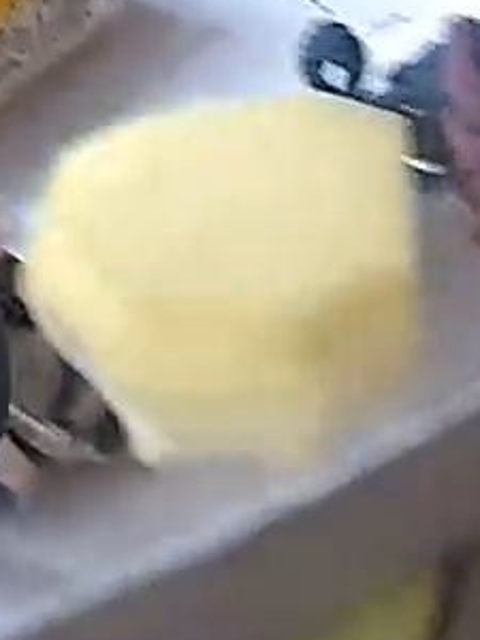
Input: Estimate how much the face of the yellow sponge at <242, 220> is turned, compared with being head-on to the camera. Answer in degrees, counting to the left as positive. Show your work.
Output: Normal (right, down, forward): [-0.08, -0.70, -0.71]
Result: 6
